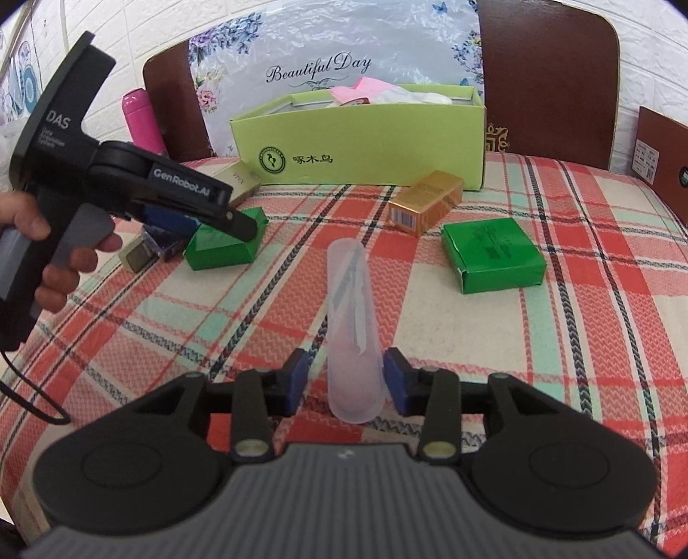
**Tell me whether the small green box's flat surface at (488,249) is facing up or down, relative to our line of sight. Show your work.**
Normal (right, down, forward): (-0.15, -0.75, -0.65)
Result: up

